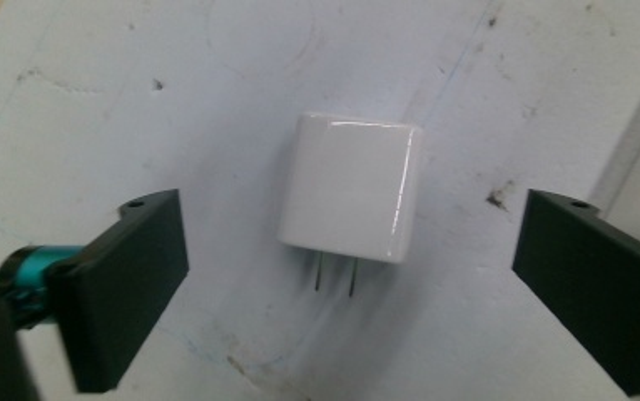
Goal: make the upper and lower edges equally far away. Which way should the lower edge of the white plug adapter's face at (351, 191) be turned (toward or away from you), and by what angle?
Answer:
turn it away from me by 7 deg
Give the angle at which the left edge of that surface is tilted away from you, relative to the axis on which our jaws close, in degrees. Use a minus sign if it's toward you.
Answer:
8
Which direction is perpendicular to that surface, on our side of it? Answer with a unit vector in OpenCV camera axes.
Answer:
[-0.13, -0.10, -0.99]
